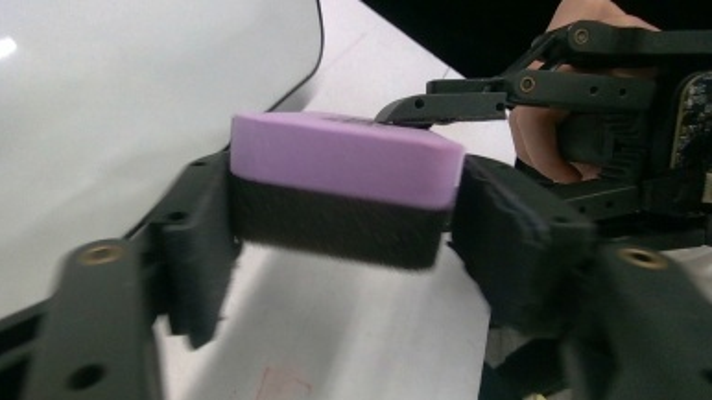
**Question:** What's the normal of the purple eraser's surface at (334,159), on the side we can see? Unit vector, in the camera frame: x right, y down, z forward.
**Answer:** x=-0.14, y=0.11, z=-0.99

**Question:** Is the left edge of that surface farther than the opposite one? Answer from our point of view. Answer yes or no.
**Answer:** Yes

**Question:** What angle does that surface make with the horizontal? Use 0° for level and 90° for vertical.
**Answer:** 58°

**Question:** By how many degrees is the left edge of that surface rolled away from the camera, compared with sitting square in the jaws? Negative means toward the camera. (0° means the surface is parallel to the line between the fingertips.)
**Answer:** 13

